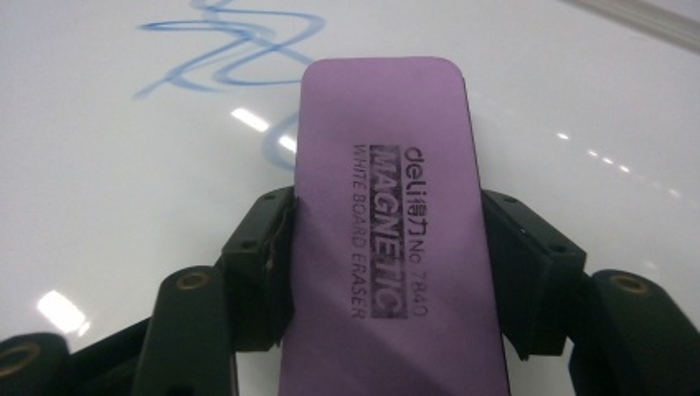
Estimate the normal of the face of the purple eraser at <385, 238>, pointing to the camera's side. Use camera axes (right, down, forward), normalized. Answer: x=-0.05, y=-0.37, z=-0.93
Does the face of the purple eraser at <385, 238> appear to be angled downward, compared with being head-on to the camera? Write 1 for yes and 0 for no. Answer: 0
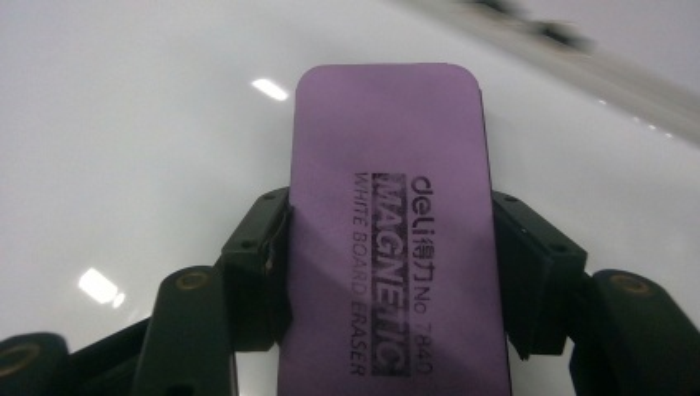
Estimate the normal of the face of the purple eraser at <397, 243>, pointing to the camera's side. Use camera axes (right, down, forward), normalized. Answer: x=-0.06, y=-0.26, z=-0.96
